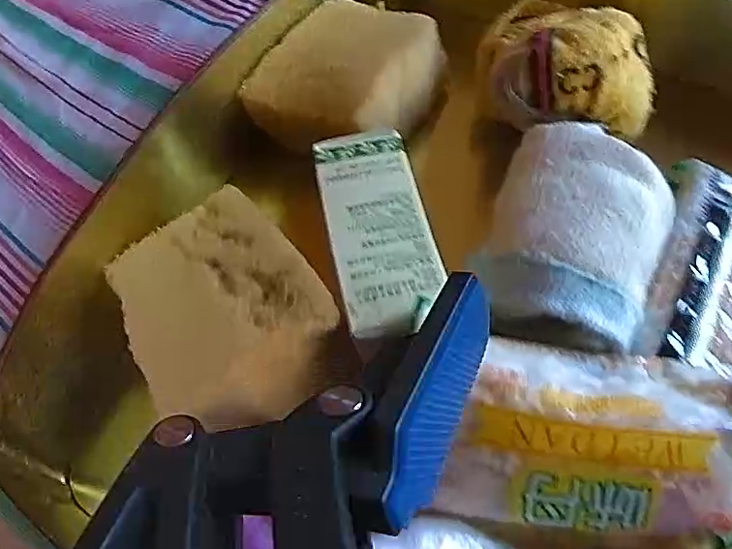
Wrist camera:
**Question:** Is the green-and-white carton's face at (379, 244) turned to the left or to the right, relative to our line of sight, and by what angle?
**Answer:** 4° to the left

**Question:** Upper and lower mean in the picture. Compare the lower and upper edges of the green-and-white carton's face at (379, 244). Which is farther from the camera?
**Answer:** the upper edge

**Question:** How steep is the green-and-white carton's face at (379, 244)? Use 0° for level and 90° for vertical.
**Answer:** 2°

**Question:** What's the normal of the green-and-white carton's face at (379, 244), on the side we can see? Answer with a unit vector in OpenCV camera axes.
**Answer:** (-0.09, -0.49, -0.87)

